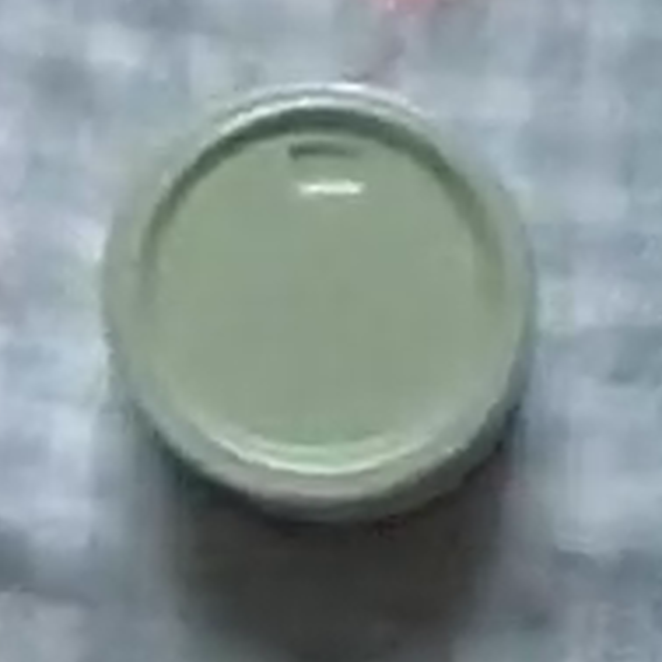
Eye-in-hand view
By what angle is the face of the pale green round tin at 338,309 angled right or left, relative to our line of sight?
Left by 2 deg

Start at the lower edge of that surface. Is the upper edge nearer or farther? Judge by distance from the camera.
Farther

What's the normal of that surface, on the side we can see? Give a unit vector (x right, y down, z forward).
[-0.04, -0.20, -0.98]

